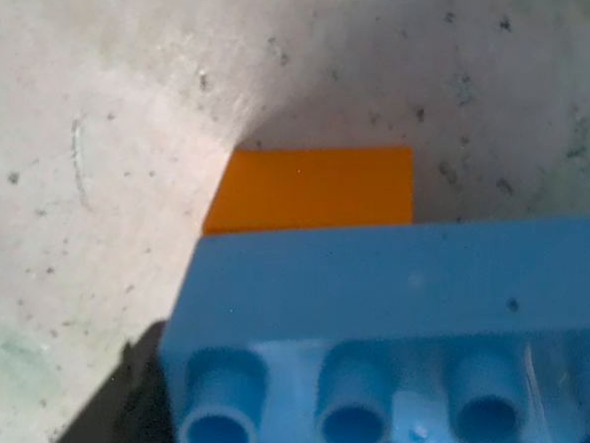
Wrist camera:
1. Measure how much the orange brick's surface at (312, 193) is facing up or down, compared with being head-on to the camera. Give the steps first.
Normal (right, down, forward): [-0.06, -0.80, -0.59]
Result: up by 55°
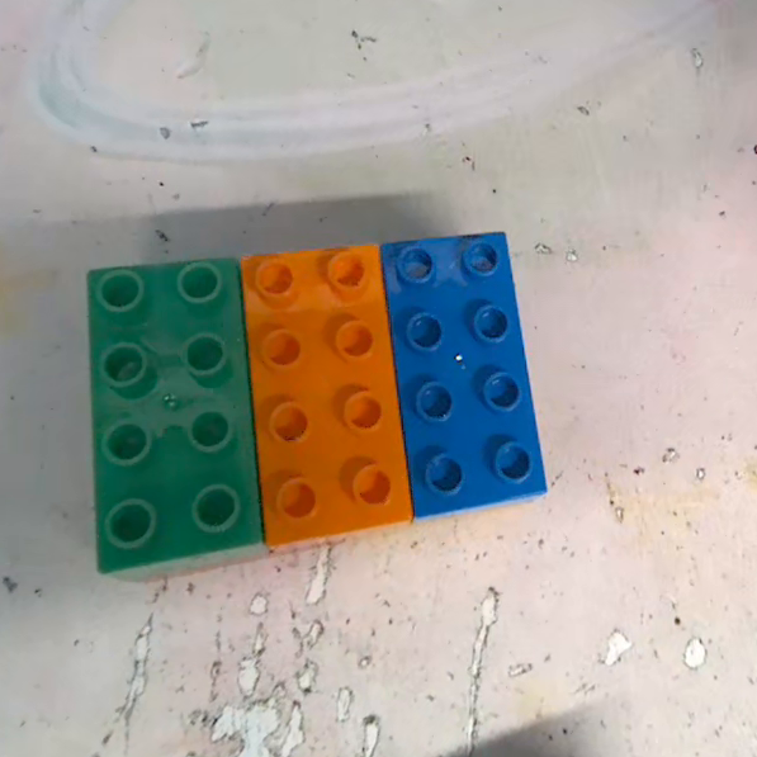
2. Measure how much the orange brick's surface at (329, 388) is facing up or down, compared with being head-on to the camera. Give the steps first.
Normal (right, down, forward): [0.01, -0.21, -0.98]
Result: up by 12°
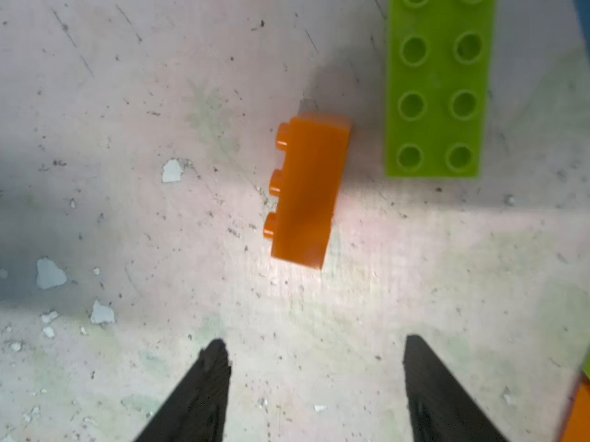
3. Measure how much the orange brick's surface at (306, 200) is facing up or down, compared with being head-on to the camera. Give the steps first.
Normal (right, down, forward): [-0.14, 0.33, -0.93]
Result: down by 16°
